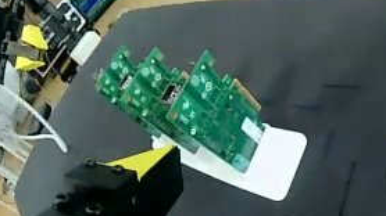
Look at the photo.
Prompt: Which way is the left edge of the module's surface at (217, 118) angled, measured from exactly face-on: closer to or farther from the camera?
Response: closer

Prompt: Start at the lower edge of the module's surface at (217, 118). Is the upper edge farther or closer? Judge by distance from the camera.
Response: closer

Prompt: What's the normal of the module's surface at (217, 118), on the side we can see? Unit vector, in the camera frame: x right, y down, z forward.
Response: [0.65, 0.17, -0.75]

